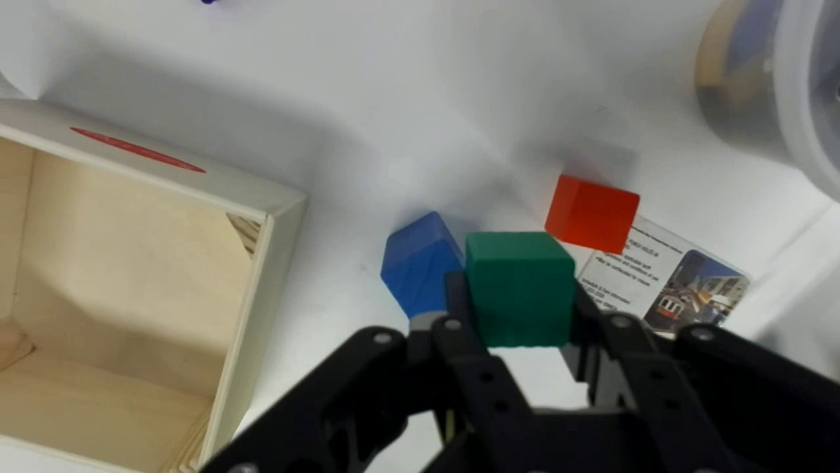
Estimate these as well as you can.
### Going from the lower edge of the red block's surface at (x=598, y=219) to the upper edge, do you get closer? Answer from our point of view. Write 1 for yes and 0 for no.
1

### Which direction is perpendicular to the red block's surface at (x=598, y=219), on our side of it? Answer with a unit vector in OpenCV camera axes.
x=-0.05, y=0.27, z=-0.96

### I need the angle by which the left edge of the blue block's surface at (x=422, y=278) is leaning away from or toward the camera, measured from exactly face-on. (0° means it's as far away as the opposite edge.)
Toward by 1 degree.

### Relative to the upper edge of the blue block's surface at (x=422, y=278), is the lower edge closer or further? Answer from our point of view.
Further.

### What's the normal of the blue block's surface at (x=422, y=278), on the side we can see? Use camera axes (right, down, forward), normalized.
x=0.02, y=0.25, z=-0.97

